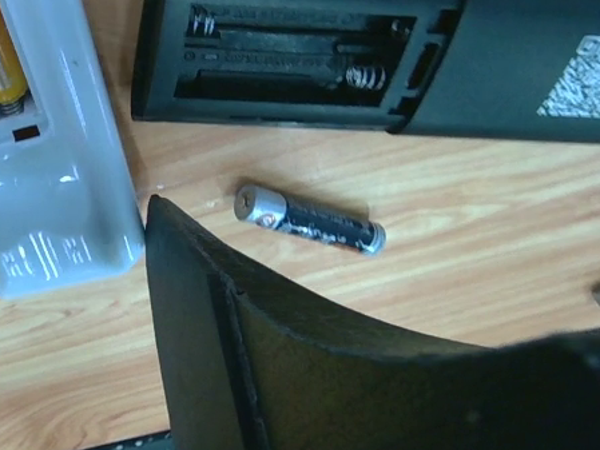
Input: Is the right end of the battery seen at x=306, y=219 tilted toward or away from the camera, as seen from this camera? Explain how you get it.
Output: Ends: right x=385, y=243; left x=235, y=198
Axis, left to right (right, down, forward): [0.77, 0.22, 0.60]
Result: Away
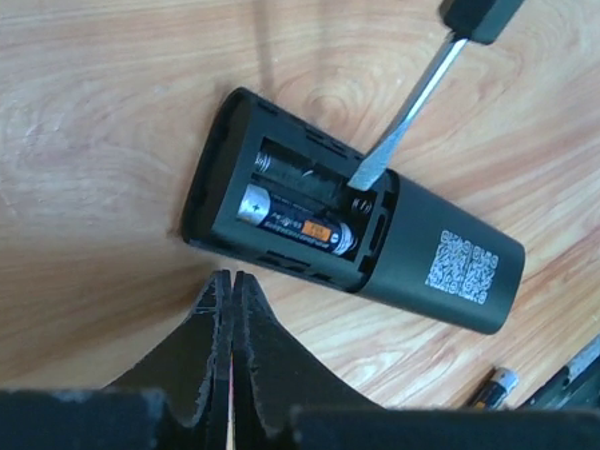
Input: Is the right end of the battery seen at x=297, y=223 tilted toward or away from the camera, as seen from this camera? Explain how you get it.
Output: Ends: right x=354, y=246; left x=242, y=201
Axis, left to right (right, down, forward): [0.67, 0.27, 0.69]
Result: Away
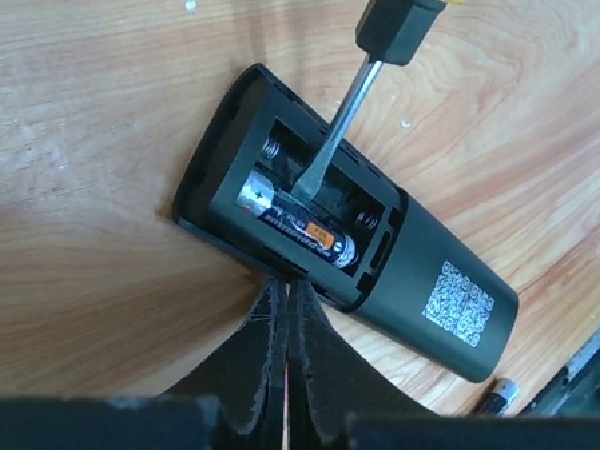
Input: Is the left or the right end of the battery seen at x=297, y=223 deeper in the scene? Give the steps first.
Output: Ends: left x=241, y=186; right x=354, y=260
Axis, right to left (right, down, forward): [-0.65, -0.43, -0.63]
Result: Right
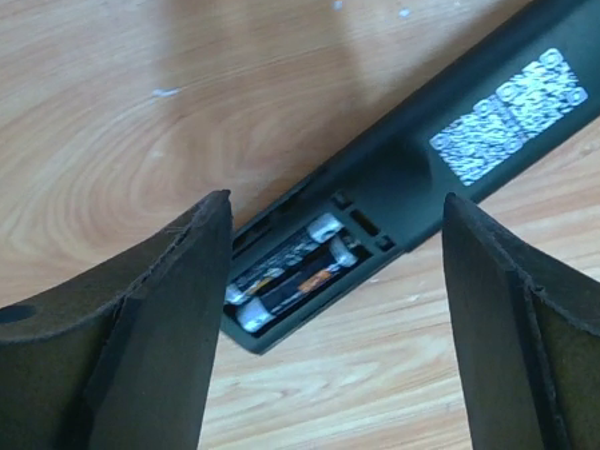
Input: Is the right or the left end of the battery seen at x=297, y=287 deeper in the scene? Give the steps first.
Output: Ends: left x=240, y=325; right x=351, y=250
Axis, right to left (right, down, forward): [-0.78, 0.54, 0.33]
Result: Left
